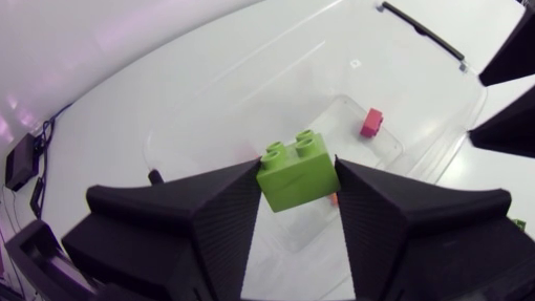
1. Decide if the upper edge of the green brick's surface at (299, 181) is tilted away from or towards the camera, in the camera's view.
towards
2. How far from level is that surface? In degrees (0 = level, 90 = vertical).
36 degrees
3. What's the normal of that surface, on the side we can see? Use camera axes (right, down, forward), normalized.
x=-0.07, y=0.29, z=-0.95
